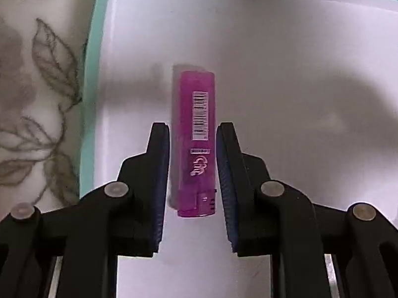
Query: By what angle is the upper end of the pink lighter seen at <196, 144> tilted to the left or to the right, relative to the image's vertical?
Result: 0°
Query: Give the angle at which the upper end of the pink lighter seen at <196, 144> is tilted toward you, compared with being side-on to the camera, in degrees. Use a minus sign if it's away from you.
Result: -1
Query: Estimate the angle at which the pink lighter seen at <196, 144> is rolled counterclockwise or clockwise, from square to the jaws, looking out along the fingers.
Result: 0°
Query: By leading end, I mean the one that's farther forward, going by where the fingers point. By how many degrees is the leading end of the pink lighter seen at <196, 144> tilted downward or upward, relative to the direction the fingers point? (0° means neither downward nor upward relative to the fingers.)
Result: 56° up
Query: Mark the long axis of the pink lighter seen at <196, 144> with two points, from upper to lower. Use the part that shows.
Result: <195, 70> and <197, 217>
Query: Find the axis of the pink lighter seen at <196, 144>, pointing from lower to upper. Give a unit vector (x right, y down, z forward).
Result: x=-0.01, y=-1.00, z=0.01
